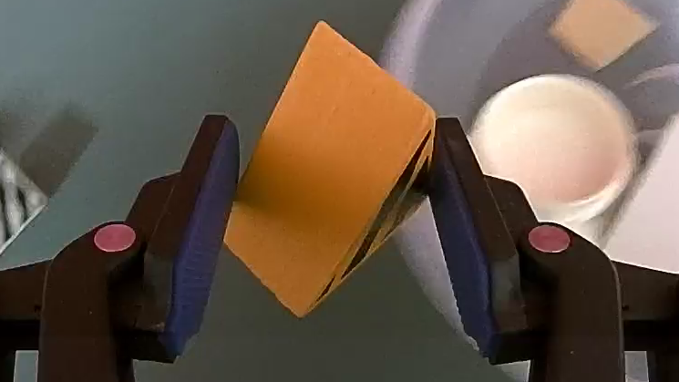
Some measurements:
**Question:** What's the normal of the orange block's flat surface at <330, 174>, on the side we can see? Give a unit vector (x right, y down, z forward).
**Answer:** x=-0.51, y=0.28, z=-0.81

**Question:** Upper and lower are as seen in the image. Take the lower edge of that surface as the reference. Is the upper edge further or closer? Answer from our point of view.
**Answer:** Closer

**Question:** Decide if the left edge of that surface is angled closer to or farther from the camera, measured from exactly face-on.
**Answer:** Farther

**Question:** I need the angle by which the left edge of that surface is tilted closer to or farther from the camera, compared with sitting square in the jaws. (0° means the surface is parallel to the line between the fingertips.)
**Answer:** 32° farther

